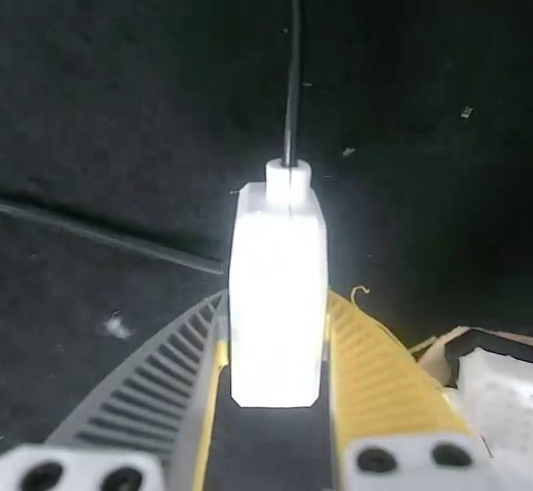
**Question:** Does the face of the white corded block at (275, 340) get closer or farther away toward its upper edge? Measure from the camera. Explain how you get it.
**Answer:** Normal (right, down, forward): x=-0.02, y=0.40, z=-0.92
Result: Closer.

